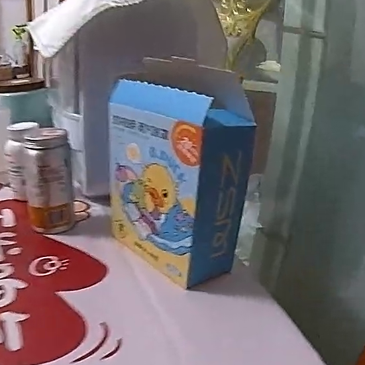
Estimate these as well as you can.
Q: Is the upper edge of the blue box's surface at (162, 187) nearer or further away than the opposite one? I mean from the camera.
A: Nearer.
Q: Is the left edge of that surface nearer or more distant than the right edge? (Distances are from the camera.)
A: More distant.
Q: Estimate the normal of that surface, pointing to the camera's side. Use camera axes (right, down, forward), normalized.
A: x=-0.72, y=0.18, z=-0.67
